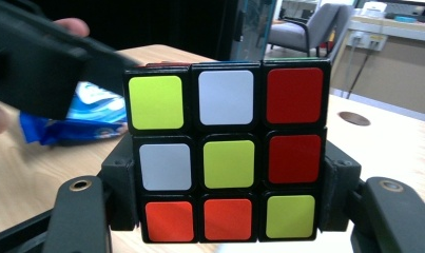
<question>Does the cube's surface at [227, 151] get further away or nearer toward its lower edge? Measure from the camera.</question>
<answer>further away</answer>
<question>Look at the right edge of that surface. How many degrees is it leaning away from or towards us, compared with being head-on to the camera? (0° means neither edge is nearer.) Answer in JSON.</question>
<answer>{"direction": "away", "degrees": 7}</answer>
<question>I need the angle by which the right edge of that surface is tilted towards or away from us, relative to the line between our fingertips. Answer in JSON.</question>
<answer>{"direction": "none", "degrees": 0}</answer>
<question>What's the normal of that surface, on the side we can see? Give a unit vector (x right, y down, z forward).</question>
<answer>x=0.05, y=0.26, z=-0.96</answer>
